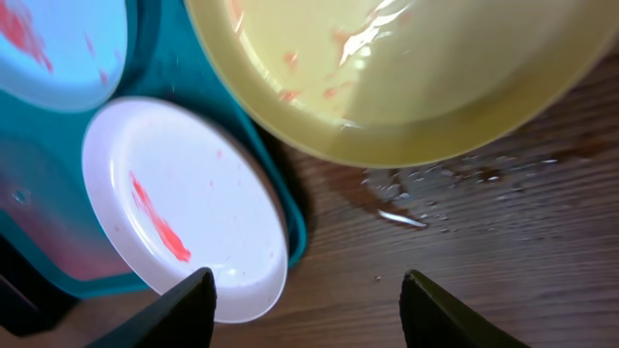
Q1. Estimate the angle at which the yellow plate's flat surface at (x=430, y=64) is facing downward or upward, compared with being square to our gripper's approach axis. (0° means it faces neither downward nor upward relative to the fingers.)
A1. 4° down

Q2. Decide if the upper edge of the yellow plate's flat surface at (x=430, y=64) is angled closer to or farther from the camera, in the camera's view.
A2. Closer

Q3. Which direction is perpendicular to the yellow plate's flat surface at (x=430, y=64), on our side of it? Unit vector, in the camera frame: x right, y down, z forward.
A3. (-0.31, 0.46, -0.83)

